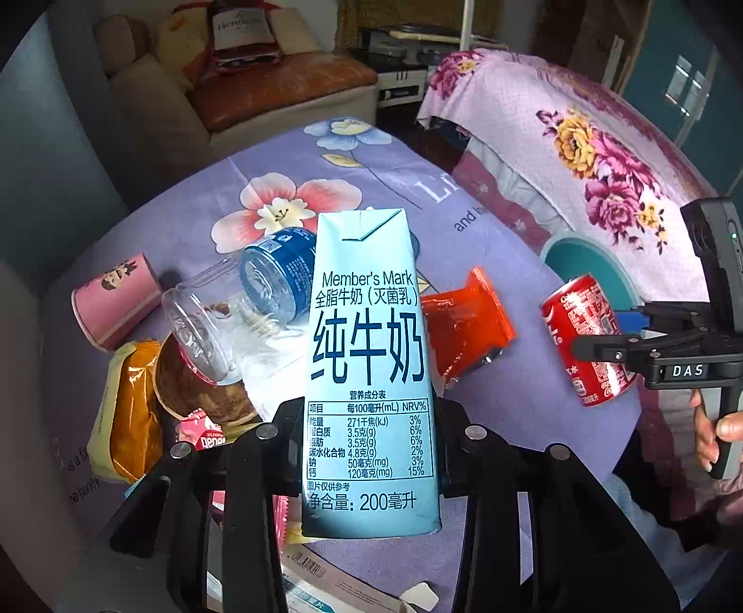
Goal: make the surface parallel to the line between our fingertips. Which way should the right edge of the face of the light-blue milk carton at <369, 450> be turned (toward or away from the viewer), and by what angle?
0°

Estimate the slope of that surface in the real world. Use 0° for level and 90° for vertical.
4°

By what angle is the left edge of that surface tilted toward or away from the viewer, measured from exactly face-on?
1° toward

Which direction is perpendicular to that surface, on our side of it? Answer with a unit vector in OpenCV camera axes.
(0.03, -0.39, -0.92)

